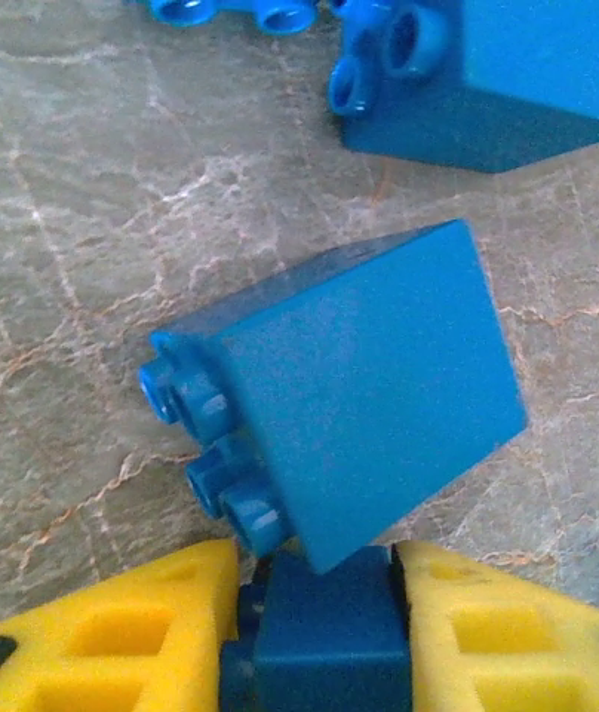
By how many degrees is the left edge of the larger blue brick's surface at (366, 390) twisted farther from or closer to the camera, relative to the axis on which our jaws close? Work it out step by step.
Normal (right, down, forward): x=0.44, y=0.04, z=-0.90
Line between the fingertips: x=1.00, y=-0.02, z=-0.05
Result: 29° closer
